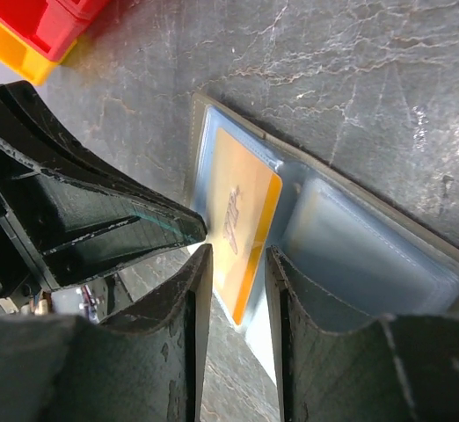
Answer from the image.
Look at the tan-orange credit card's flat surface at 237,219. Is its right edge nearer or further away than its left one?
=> Nearer.
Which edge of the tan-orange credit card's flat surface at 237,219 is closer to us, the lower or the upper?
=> Upper.
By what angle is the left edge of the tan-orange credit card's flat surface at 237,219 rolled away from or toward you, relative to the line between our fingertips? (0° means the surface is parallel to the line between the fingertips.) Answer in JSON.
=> {"direction": "away", "degrees": 57}
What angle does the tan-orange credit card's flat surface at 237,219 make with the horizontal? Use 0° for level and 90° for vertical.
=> 4°.
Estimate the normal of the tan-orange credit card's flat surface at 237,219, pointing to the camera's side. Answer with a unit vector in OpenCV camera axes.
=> [-0.85, 0.13, -0.51]
